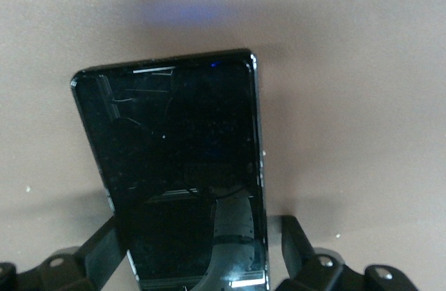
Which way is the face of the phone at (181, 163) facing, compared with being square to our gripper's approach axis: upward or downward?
Downward
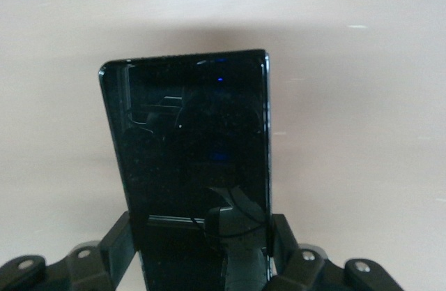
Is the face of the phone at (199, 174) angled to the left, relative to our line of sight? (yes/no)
Yes
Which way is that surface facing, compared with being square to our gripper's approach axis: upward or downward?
Downward
